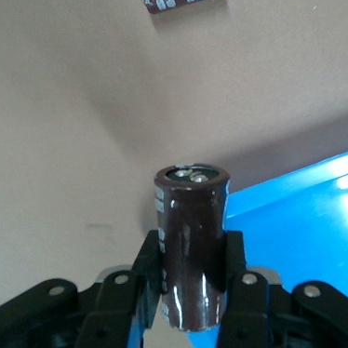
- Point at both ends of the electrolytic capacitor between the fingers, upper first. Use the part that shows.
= column 188, row 164 and column 195, row 331
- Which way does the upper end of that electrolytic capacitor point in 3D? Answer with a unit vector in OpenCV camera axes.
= (-0.05, -0.97, -0.25)
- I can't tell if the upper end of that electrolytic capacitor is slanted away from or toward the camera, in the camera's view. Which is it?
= Toward
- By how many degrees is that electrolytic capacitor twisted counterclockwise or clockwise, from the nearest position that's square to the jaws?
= Counterclockwise by 1 degree
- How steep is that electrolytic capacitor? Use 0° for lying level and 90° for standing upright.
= 8 degrees
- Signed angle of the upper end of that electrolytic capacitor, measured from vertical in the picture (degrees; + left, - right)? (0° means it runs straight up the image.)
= 2
